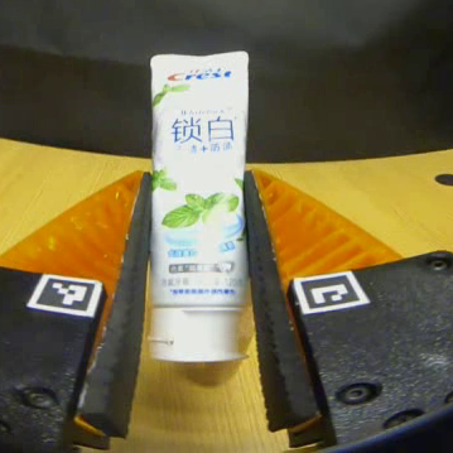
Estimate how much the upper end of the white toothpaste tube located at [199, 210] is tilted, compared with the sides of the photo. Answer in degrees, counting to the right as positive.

0

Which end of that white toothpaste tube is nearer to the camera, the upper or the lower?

lower

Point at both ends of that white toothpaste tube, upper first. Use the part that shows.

[199, 52] and [200, 361]

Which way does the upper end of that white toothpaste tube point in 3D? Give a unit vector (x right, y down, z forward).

x=-0.03, y=-1.00, z=0.08

